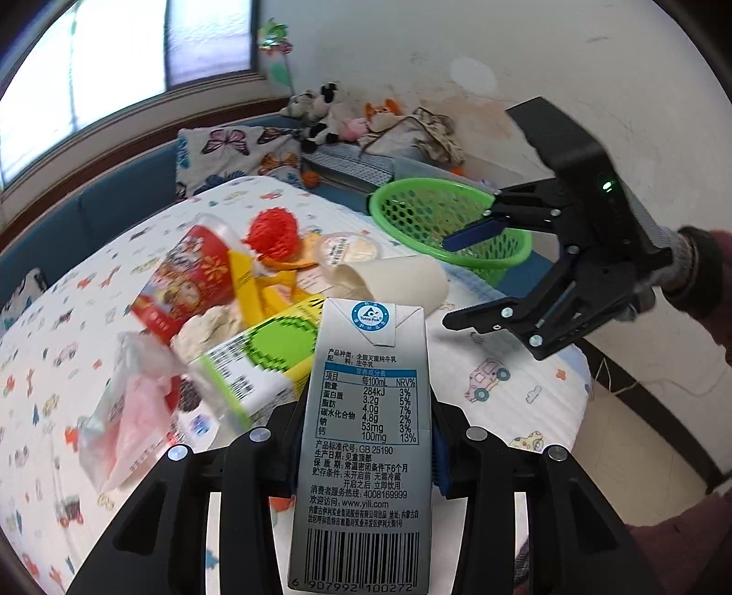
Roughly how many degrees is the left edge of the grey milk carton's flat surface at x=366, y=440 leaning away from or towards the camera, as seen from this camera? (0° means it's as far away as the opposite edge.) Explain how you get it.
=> Normal (right, down, forward): [0.07, -0.63, -0.78]
Result: 4° towards
